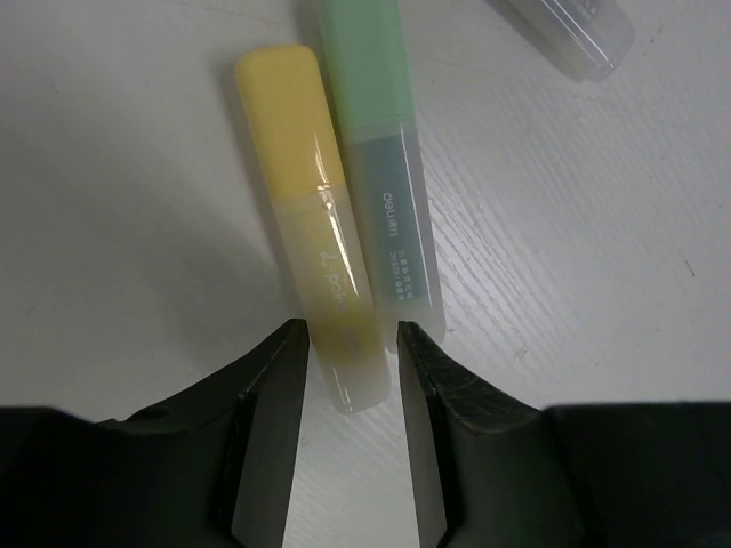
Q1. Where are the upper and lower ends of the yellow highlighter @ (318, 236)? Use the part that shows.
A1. (274, 46) and (359, 410)

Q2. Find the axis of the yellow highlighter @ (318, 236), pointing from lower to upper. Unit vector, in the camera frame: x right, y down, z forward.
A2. [-0.20, -0.94, -0.28]

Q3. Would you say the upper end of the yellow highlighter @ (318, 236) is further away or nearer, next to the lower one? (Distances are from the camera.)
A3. nearer

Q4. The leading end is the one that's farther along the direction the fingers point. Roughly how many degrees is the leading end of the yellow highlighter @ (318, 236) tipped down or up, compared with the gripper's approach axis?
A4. up by 56°

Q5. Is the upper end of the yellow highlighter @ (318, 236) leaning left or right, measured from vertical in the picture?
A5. left

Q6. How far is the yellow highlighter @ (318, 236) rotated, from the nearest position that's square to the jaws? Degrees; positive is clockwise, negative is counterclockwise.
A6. -13

